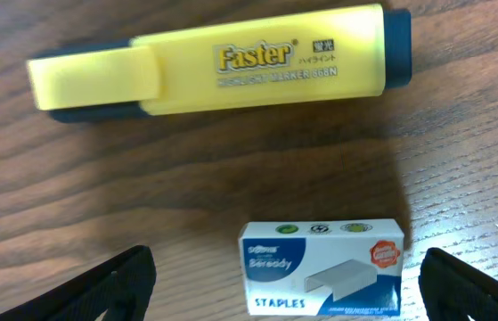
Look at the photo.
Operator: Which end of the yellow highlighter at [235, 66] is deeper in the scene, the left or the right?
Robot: Left.
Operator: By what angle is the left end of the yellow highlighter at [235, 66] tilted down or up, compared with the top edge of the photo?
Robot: Down by 8°.
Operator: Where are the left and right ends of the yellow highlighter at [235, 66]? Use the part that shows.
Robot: [32, 93] and [411, 43]
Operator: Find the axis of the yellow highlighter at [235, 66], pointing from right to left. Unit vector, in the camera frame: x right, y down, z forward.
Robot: (-0.97, 0.10, 0.20)
